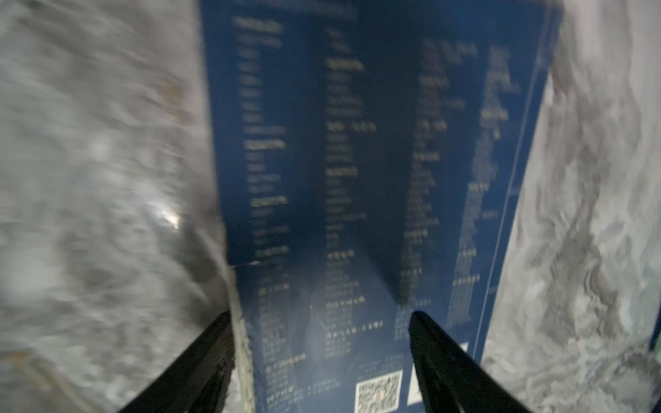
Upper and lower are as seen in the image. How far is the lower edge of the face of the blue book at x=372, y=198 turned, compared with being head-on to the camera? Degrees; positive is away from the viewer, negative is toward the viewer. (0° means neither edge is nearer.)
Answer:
17
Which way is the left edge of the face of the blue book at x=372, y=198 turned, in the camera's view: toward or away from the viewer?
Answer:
Toward.
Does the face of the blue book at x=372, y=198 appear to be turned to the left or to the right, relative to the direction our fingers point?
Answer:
Right.
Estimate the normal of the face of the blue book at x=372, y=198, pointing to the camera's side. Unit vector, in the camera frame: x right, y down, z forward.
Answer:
x=0.30, y=0.29, z=-0.91
